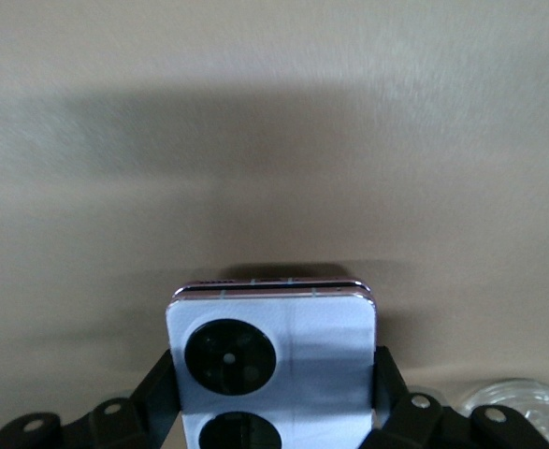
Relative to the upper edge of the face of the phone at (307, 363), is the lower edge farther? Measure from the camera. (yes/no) yes
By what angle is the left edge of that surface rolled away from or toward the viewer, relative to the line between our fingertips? toward by 3°
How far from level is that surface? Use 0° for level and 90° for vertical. 5°
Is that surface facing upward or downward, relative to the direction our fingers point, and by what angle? down by 8°
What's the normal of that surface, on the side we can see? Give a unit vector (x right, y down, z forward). x=-0.01, y=0.24, z=-0.97
